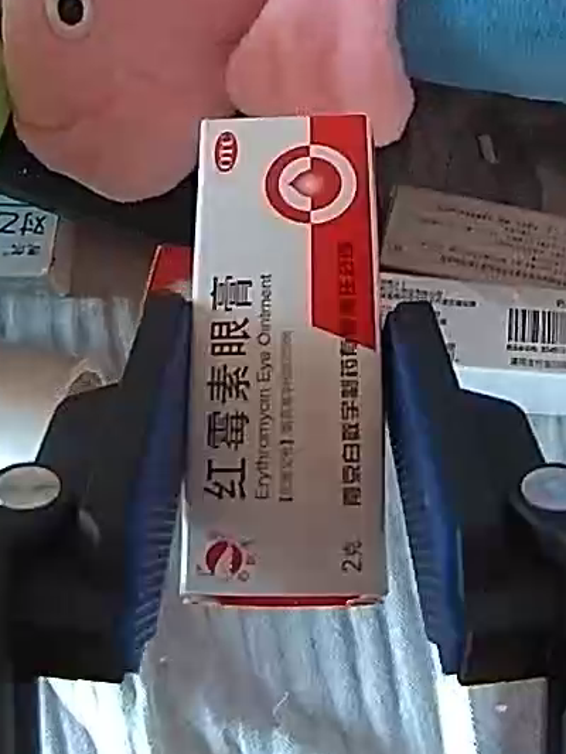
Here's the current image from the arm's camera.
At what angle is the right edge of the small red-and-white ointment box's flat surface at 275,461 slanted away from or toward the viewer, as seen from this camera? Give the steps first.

Normal (right, down, forward): x=-0.07, y=-0.14, z=-0.99
Result: 4 degrees toward

